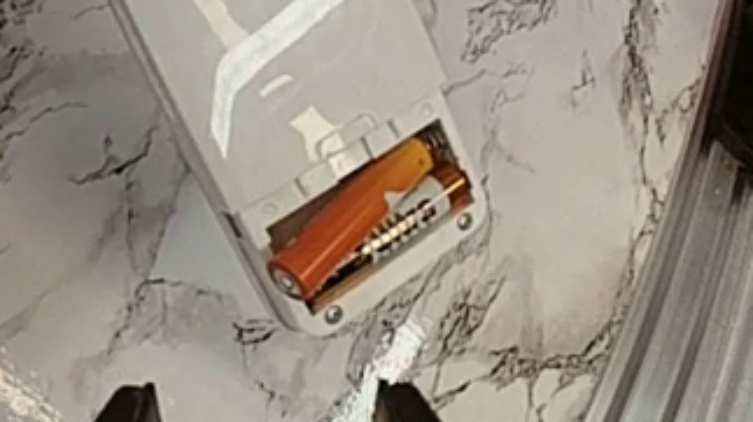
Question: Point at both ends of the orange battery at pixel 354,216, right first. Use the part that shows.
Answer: 426,144 and 280,287

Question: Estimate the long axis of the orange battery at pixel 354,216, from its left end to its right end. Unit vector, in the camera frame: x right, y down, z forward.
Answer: [0.66, -0.66, 0.36]

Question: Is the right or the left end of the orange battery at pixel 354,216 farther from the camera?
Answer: right

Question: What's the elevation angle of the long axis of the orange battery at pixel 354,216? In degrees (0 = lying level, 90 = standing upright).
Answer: 9°

